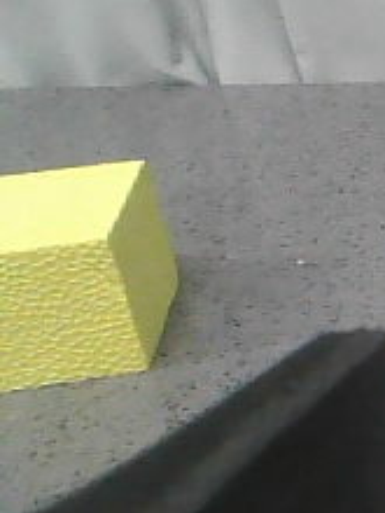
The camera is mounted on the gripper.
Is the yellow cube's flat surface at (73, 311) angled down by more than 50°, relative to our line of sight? no
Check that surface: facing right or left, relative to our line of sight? left
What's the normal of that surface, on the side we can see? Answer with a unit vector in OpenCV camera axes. x=-0.12, y=0.53, z=-0.84
